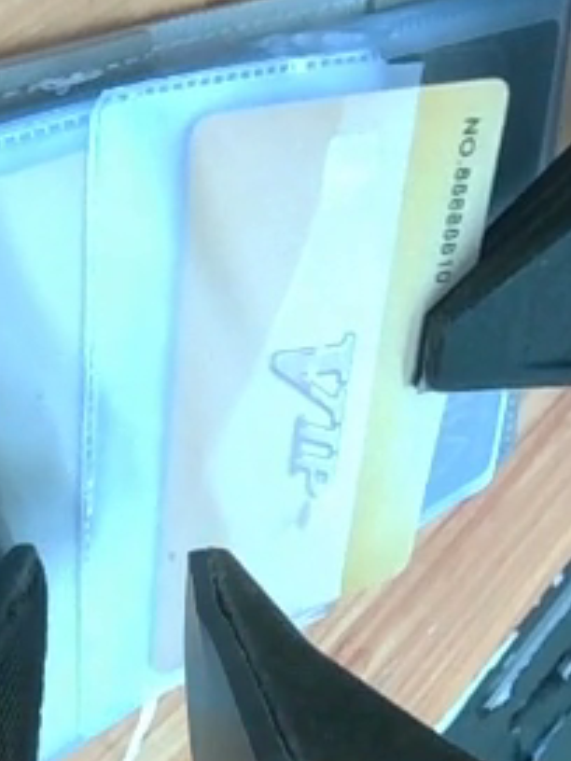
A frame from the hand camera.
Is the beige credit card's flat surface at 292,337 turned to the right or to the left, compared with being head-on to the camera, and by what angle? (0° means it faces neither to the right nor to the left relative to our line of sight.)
45 deg right
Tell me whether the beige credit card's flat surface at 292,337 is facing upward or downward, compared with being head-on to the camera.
down
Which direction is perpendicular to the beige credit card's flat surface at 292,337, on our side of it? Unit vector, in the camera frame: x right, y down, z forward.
[0.66, 0.38, -0.65]
